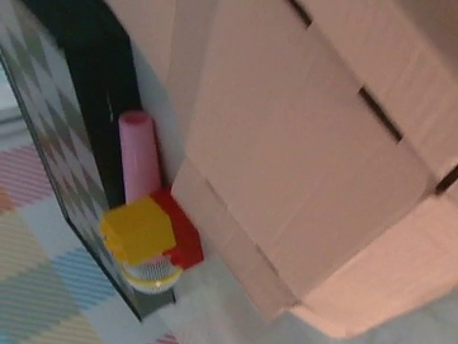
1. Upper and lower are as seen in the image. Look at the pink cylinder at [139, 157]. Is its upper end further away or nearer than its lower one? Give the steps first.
Ends: upper [135, 110]; lower [143, 202]
Axis, lower to upper (right, down, forward): x=0.05, y=-0.81, z=-0.58
Result: nearer
